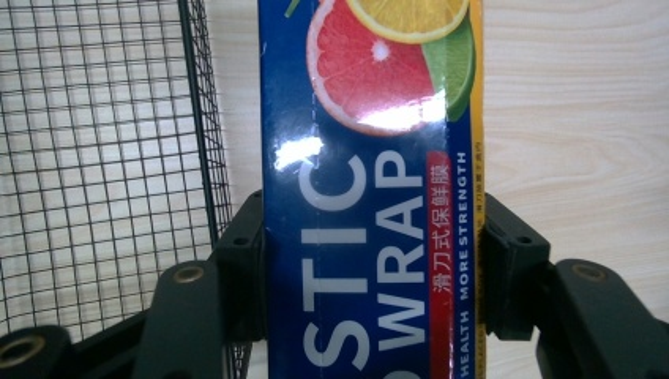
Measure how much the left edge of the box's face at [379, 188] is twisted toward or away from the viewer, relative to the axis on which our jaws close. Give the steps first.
Normal (right, down, forward): (-0.04, 0.00, -1.00)
Line between the fingertips: (1.00, 0.00, 0.00)
Result: Away by 2°.
